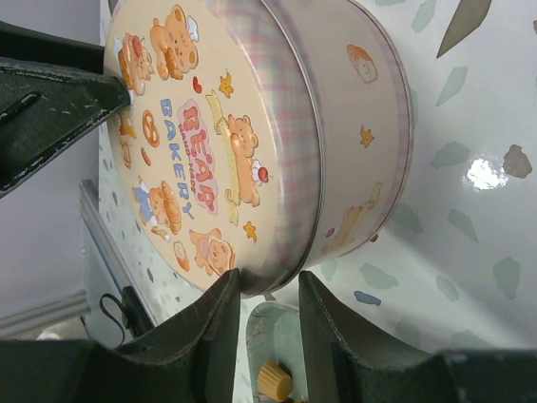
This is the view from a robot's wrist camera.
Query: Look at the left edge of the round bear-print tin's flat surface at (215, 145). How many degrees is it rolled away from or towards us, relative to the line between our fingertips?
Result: 46 degrees away
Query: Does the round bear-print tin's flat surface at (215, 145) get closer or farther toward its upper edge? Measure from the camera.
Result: Closer
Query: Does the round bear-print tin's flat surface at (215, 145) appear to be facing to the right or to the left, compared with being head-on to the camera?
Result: Left
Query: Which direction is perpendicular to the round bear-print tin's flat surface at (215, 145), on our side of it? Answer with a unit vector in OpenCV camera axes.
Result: x=-0.73, y=0.27, z=-0.63
